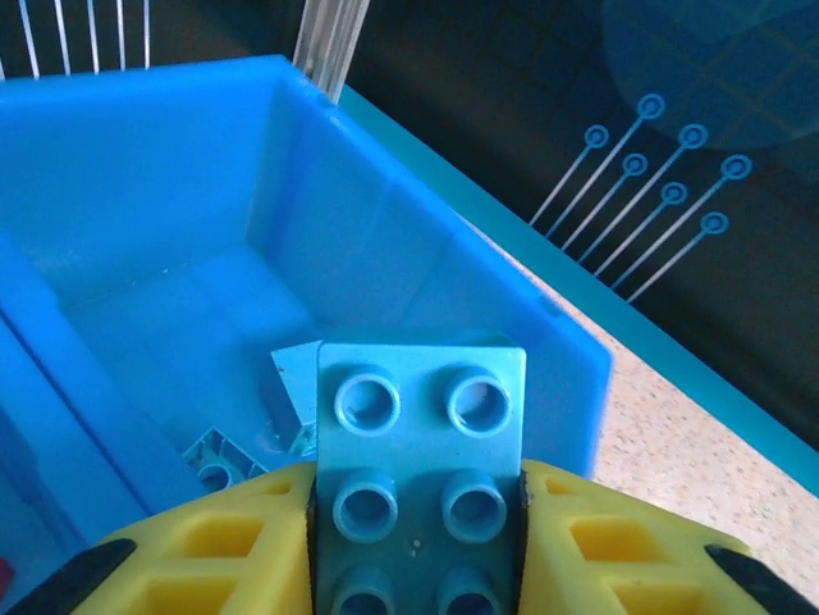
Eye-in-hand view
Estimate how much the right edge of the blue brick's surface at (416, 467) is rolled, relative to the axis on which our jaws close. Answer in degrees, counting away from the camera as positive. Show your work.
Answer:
Normal (right, down, forward): (0.05, 0.03, -1.00)
Line between the fingertips: (1.00, 0.00, -0.02)
Result: 4
